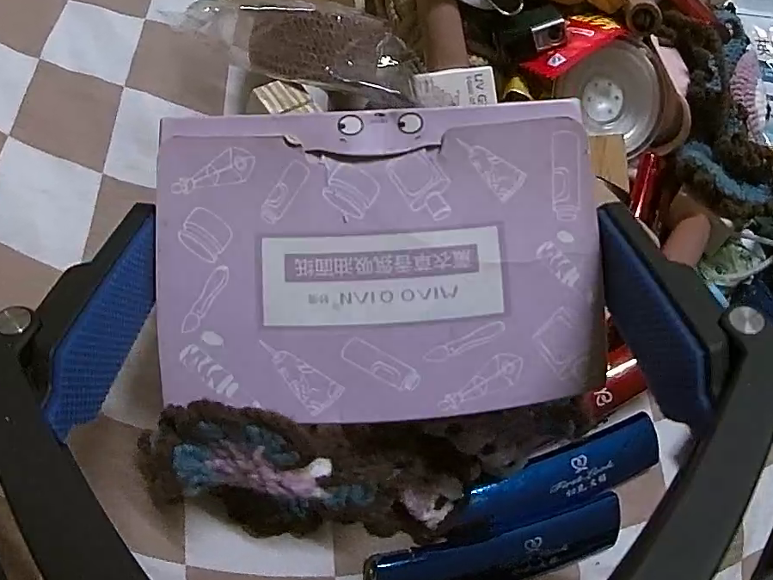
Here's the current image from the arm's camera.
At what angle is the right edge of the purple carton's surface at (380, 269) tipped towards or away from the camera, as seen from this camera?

away by 1°

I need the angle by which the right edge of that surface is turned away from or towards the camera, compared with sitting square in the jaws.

towards by 1°

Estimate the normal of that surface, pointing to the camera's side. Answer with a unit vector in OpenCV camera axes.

[0.03, 0.03, -1.00]

